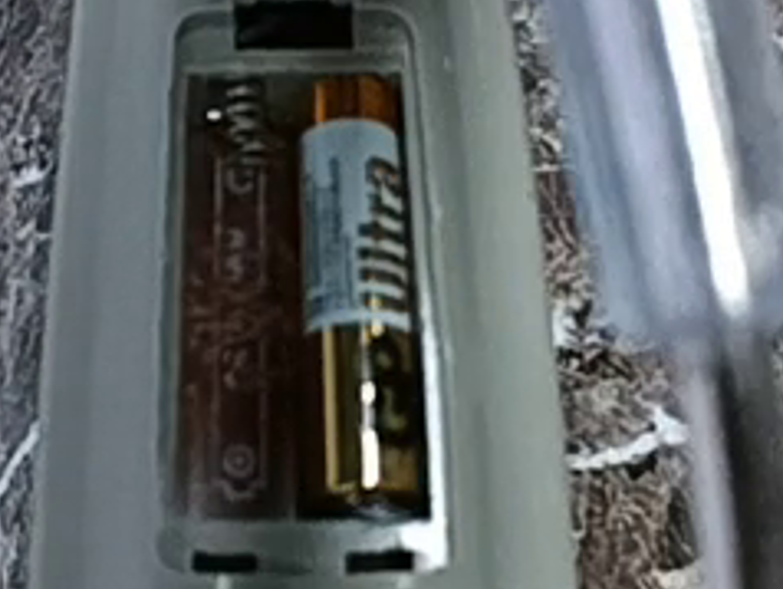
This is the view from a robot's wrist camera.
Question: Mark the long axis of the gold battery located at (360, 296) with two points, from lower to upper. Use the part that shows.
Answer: (375, 516) and (342, 76)

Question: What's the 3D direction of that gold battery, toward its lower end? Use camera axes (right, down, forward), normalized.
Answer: (0.08, 0.90, -0.43)

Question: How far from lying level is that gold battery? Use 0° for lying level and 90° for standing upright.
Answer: 2 degrees.

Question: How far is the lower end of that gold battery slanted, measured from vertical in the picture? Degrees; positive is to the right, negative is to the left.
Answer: 4

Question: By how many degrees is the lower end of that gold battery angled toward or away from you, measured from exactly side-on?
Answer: Toward me by 27 degrees.

